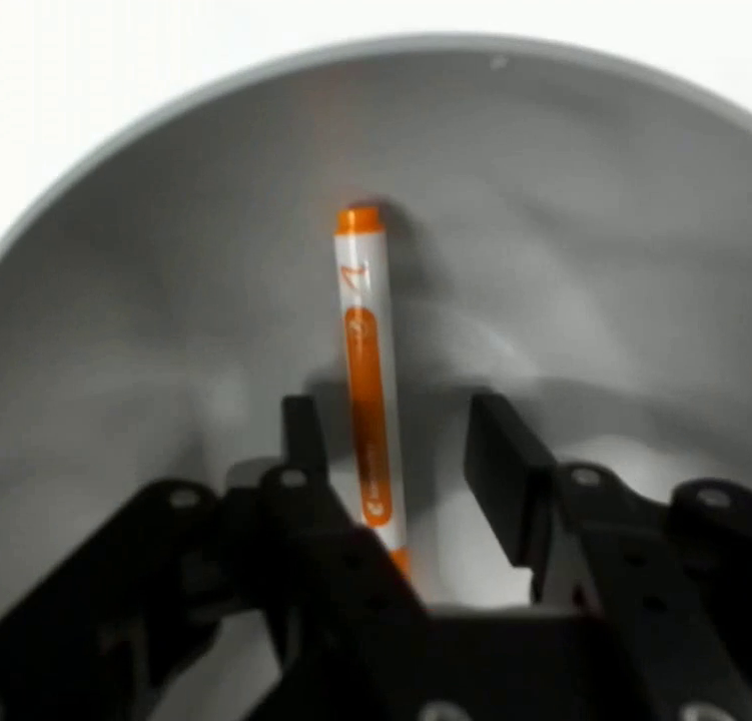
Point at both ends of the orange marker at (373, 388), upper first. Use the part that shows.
(357, 206) and (389, 574)
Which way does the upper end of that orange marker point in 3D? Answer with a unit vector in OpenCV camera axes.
(-0.08, -0.94, -0.34)
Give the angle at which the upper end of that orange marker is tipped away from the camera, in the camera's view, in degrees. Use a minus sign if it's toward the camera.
-23
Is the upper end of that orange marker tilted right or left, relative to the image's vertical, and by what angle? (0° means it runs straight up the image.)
left by 5 degrees
